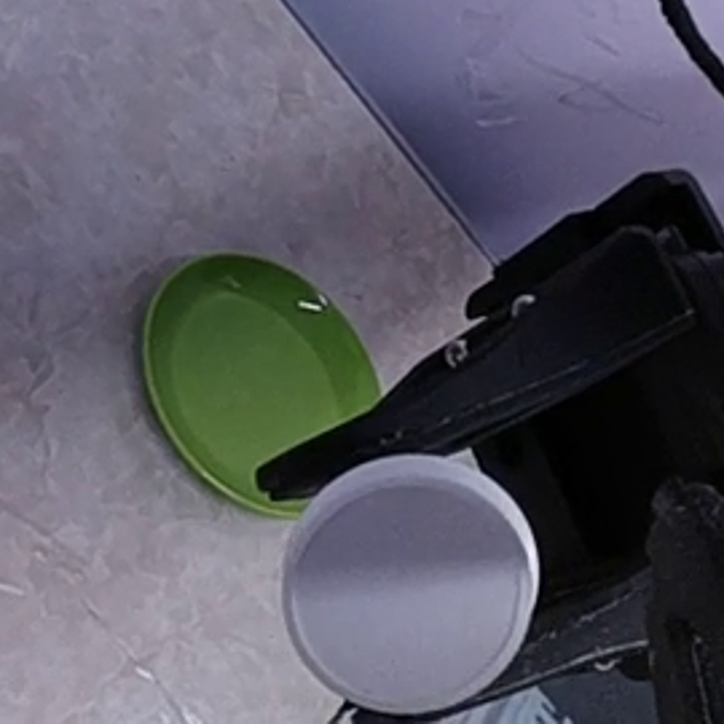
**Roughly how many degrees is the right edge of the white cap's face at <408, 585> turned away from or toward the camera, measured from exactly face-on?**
4° toward

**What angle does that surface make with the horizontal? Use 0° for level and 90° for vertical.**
54°

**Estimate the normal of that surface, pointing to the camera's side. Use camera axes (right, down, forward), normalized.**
(-0.12, -0.07, -0.99)

